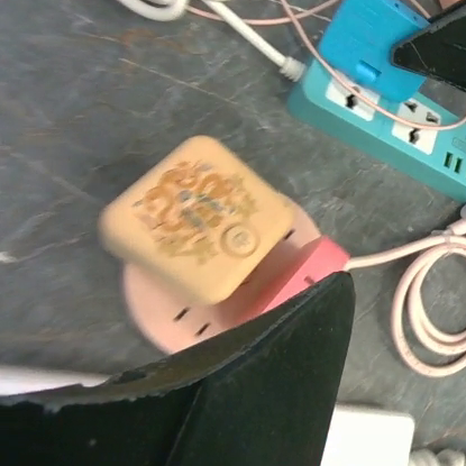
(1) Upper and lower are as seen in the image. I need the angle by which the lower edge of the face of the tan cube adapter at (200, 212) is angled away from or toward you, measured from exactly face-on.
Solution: 9° toward
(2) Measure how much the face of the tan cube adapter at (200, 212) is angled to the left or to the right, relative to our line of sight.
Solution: 7° right
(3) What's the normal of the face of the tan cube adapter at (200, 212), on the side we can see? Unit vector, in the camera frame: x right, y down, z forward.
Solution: x=0.16, y=-0.12, z=-0.98
